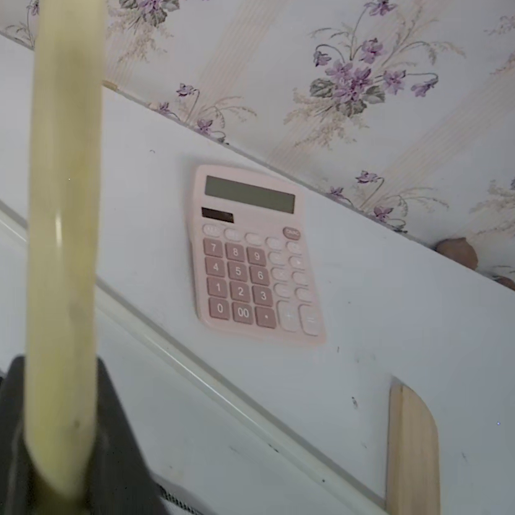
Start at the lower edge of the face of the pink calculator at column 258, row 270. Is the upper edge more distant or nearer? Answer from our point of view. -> more distant
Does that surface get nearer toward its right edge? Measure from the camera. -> no
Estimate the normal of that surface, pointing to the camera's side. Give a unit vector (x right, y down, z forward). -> [0.55, -0.36, -0.76]
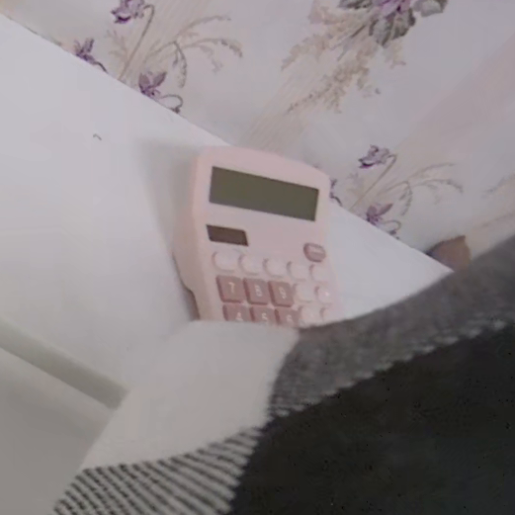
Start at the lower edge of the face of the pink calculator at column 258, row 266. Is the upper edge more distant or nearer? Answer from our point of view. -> more distant
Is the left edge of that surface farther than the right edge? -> no
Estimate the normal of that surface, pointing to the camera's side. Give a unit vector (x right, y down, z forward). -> [0.71, -0.43, -0.56]
